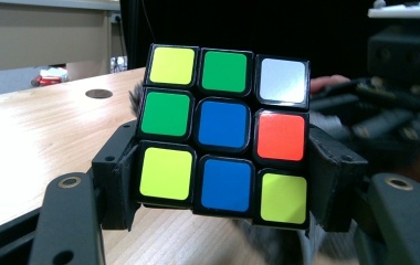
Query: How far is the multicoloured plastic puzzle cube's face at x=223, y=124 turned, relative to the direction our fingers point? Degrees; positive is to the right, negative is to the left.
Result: -2
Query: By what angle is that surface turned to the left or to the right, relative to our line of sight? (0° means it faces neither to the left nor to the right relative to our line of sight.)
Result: to the right by 6°
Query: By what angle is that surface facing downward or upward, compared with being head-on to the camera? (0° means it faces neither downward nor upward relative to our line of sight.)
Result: upward by 14°
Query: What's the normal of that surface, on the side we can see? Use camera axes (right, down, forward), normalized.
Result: [0.04, -0.21, -0.98]
